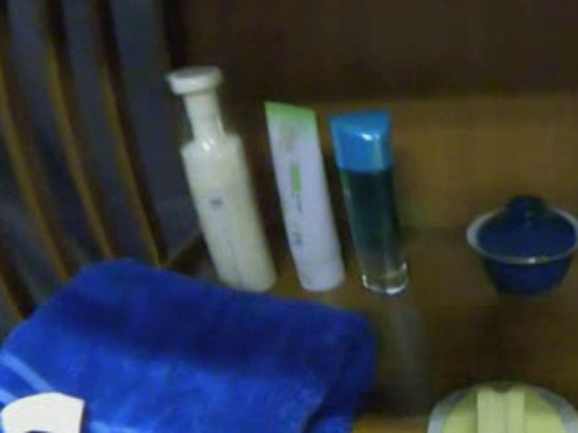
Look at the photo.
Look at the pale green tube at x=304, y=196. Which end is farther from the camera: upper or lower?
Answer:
lower
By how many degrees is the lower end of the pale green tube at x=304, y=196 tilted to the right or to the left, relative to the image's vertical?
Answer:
right by 12°
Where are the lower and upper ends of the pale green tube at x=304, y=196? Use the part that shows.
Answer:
x=326, y=292 and x=287, y=99
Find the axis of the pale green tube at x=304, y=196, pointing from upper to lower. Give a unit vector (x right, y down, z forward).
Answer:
(0.19, 0.92, 0.35)
